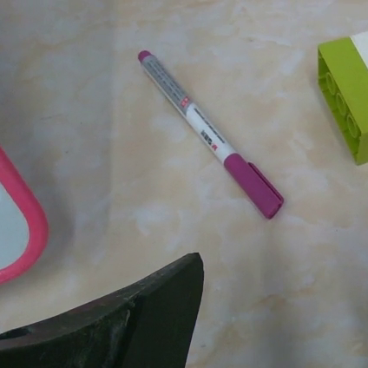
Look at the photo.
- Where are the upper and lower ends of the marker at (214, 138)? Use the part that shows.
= (139, 53) and (278, 212)
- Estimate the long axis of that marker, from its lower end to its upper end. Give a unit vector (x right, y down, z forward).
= (-0.49, -0.66, 0.56)
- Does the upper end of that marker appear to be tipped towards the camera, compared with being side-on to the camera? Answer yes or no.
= No
